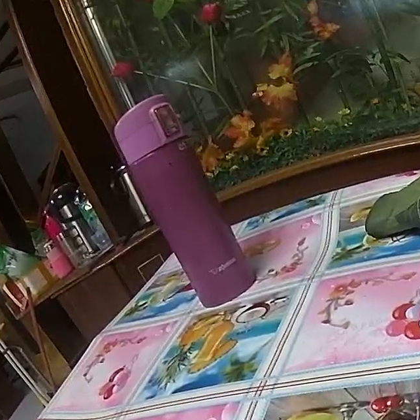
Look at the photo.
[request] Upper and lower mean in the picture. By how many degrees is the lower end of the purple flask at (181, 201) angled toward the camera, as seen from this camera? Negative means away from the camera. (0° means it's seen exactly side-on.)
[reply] -8
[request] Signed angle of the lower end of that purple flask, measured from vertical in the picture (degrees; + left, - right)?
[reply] -26
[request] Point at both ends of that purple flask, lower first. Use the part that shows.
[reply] (231, 300) and (136, 104)
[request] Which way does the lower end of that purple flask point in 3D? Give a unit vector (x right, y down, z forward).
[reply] [0.43, 0.89, 0.17]
